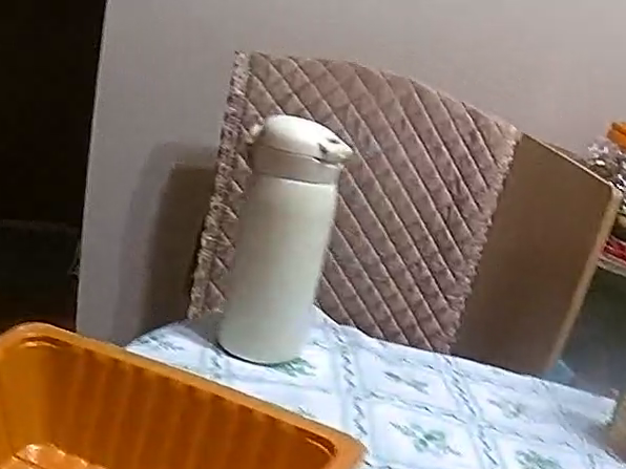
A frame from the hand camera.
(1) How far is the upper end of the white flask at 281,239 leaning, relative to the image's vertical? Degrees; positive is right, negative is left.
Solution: 10
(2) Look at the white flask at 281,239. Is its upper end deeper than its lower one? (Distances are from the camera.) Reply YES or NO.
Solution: NO
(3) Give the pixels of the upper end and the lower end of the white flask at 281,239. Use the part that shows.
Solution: 303,117 and 259,363
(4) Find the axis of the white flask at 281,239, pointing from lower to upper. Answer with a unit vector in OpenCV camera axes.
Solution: (0.19, -0.94, -0.27)
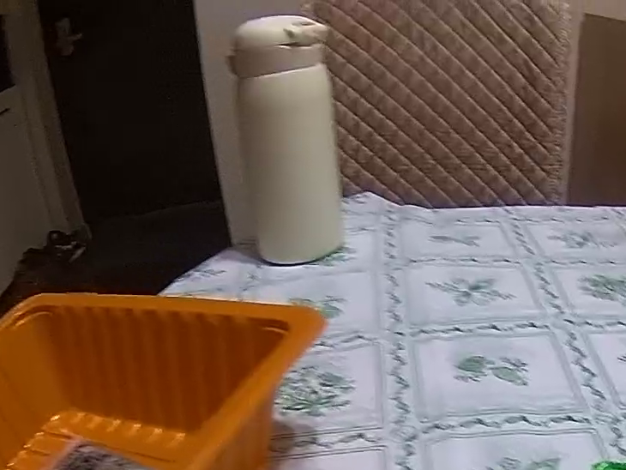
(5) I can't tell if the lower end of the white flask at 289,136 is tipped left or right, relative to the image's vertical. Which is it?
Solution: right
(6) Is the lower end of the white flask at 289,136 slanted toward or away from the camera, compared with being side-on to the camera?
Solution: away
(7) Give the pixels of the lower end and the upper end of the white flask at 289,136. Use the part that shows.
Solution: 309,260 and 274,15
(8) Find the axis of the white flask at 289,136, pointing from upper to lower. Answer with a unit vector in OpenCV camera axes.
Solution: (0.17, 0.92, 0.36)
